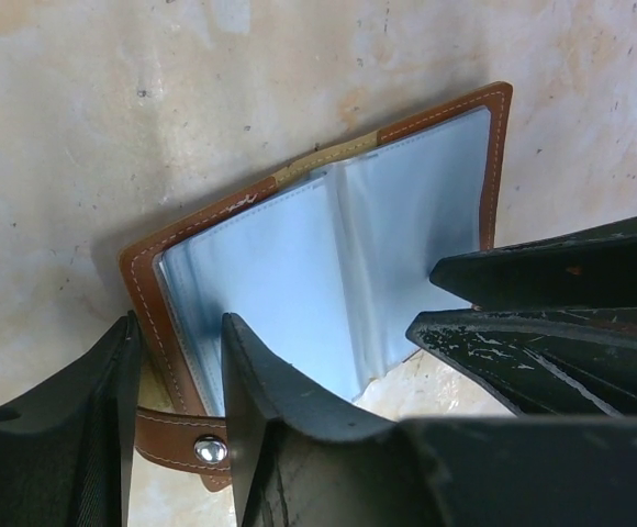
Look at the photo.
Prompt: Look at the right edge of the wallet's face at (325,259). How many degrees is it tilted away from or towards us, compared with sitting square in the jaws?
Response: 24 degrees away from us

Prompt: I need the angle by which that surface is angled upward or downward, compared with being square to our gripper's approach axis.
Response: 35 degrees upward

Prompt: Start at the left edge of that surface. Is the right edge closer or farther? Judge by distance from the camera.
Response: farther

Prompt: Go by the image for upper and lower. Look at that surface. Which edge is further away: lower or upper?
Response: the lower edge

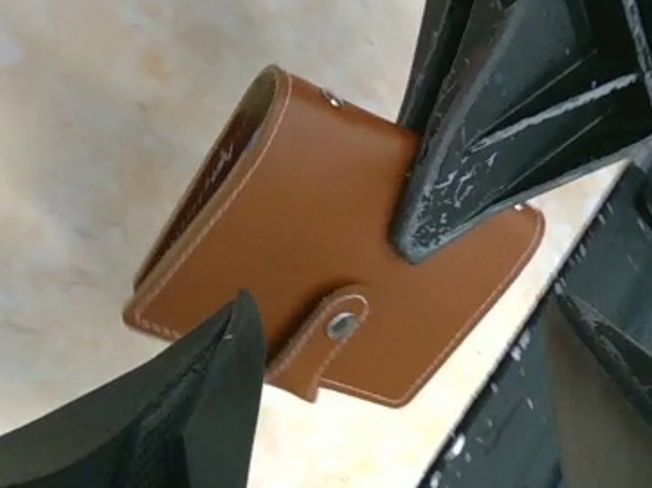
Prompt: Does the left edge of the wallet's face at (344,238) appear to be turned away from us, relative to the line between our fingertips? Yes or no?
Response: no

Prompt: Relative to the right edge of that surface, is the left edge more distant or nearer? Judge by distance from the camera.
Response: nearer

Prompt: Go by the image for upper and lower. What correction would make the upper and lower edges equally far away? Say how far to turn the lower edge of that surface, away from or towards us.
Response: turn it 34 degrees towards us

